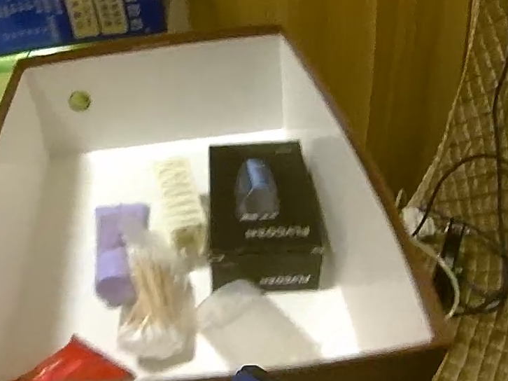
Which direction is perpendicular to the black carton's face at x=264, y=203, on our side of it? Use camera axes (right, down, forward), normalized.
[-0.02, -0.77, -0.64]
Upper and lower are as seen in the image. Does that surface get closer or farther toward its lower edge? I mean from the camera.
Closer.
